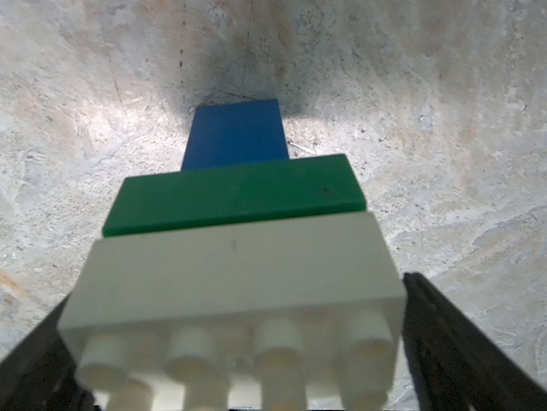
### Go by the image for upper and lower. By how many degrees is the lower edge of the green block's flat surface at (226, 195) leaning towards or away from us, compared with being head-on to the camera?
towards us by 48°

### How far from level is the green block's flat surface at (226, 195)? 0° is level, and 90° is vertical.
87°

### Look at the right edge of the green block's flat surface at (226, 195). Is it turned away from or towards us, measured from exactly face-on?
towards us

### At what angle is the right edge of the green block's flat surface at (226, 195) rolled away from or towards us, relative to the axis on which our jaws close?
towards us by 7°

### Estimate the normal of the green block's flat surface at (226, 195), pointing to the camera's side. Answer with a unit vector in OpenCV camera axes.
(-0.08, -0.72, -0.69)

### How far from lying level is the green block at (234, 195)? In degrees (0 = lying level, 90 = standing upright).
0°

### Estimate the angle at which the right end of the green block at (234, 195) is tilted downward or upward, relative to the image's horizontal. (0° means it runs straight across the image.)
upward by 7°

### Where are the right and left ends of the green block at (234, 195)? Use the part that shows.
(361, 179) and (102, 211)

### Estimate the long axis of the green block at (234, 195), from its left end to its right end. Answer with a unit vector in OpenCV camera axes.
(0.99, -0.12, 0.02)

